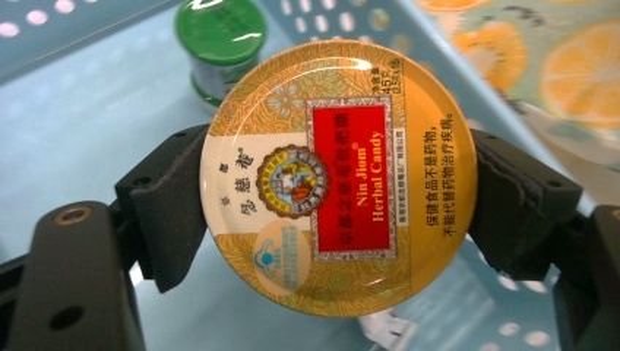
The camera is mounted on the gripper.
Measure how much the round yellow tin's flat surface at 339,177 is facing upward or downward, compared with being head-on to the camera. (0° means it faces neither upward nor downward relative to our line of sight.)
0 degrees
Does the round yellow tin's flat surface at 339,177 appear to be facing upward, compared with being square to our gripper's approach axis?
Yes
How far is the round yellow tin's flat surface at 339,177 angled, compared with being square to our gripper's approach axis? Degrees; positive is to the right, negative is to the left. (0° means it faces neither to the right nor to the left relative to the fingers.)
0
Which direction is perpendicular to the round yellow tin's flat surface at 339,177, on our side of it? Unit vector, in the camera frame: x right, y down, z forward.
[0.00, 0.00, -1.00]
